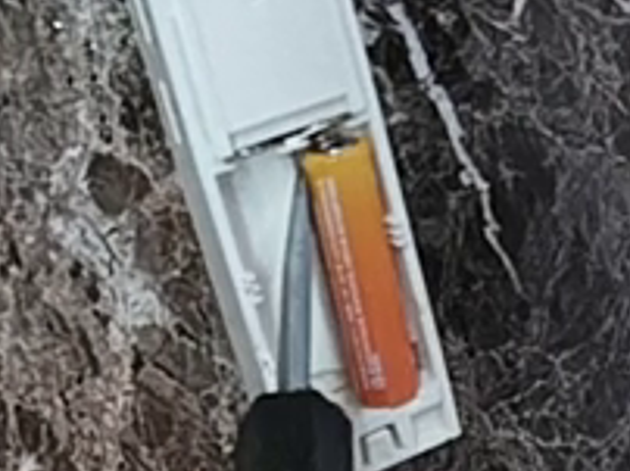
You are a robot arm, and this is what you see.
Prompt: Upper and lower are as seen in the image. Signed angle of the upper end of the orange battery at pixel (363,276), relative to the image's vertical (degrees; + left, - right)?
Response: 13

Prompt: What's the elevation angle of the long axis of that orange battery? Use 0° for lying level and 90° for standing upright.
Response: 20 deg

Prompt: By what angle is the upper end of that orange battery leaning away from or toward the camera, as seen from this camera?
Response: 20 deg toward

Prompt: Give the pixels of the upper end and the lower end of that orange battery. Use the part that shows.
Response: (334,145) and (392,408)

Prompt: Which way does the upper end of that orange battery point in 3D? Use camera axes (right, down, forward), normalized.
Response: x=-0.22, y=-0.93, z=-0.30

